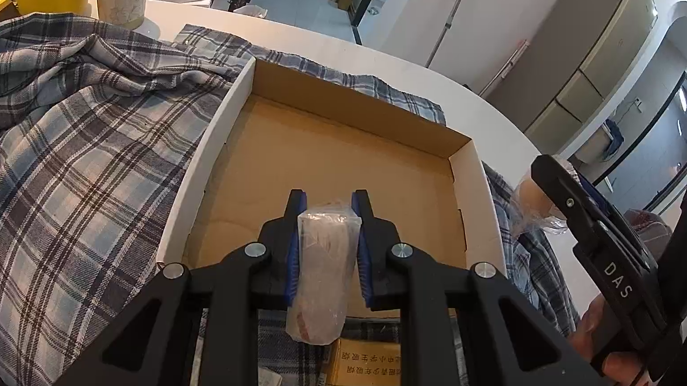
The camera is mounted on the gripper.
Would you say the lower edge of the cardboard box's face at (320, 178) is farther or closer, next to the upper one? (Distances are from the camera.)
Closer
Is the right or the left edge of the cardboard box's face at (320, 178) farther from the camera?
Right
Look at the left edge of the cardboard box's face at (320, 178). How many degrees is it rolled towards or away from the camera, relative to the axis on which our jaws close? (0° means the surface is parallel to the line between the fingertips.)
20° towards
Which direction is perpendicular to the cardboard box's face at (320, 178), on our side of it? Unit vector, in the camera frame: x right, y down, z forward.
[0.40, -0.46, -0.79]
